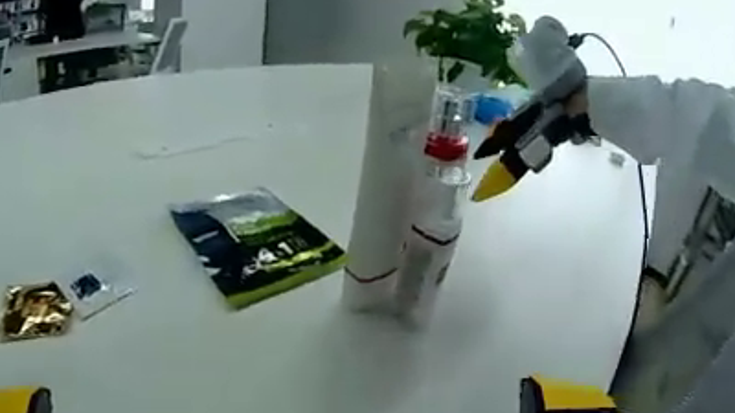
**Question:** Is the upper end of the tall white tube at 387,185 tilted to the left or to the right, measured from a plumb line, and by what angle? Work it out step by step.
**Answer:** Ends: upper 406,57; lower 361,311
Axis, lower to upper (right, down, forward): [0.15, -0.88, -0.45]
Up: [0.17, -0.87, -0.47]
Result: 1 degree left.

